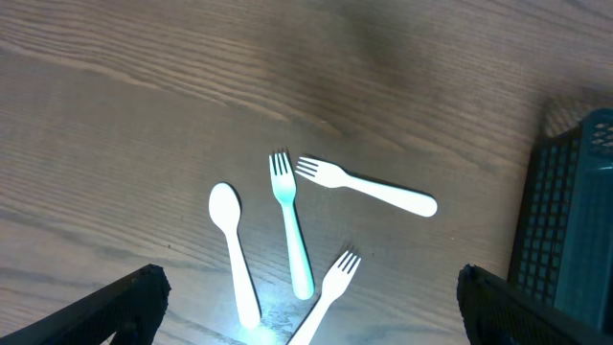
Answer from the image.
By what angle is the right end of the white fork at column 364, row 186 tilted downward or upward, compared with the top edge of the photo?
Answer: 18 degrees downward
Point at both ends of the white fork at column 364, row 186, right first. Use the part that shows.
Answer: column 436, row 209 and column 297, row 164
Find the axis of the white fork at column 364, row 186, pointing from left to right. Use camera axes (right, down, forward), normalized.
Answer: x=0.95, y=0.30, z=-0.06
